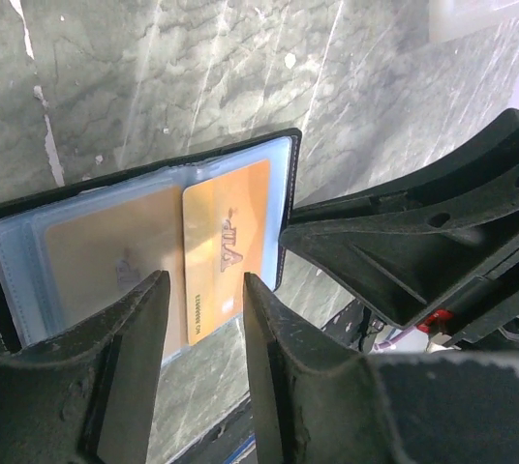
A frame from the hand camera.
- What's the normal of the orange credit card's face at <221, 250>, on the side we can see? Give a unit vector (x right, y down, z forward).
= (0.74, 0.39, -0.55)
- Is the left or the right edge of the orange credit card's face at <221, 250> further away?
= Right.
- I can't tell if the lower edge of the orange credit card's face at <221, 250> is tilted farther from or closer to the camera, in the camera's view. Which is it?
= Farther.
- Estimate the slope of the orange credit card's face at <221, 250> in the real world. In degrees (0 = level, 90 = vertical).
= 1 degree.
